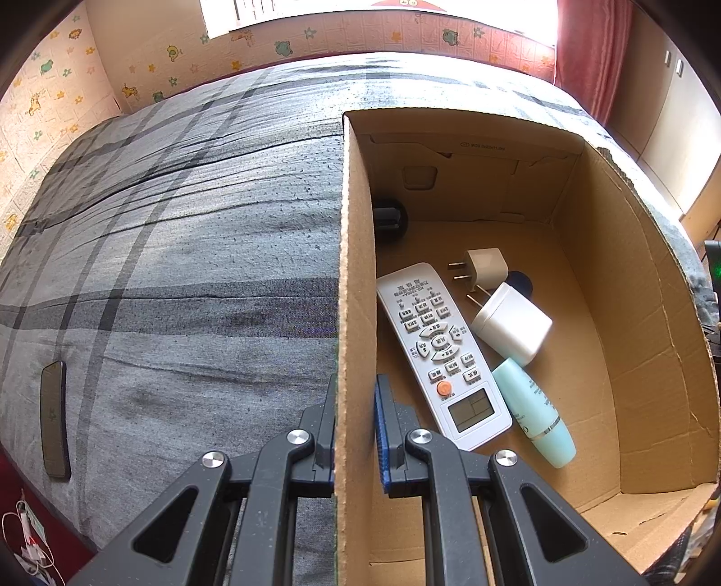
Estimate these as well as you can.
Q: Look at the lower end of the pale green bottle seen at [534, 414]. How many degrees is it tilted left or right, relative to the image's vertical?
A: 34 deg right
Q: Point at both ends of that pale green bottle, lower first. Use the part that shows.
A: [566, 465] and [499, 364]
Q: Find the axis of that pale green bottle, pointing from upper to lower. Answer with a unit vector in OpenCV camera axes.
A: (0.49, 0.70, -0.51)
